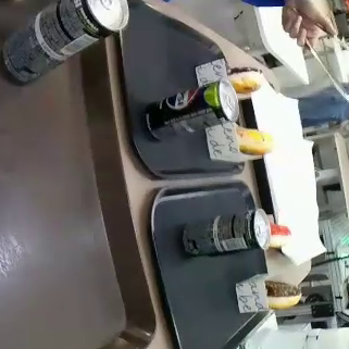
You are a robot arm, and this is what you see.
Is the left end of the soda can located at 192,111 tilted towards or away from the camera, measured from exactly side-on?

Away.

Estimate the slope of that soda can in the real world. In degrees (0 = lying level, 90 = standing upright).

82°.

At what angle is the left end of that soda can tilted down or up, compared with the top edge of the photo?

16° down.

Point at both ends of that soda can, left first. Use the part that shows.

146,125 and 237,99

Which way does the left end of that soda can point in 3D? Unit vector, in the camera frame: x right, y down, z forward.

x=-0.75, y=0.14, z=0.65

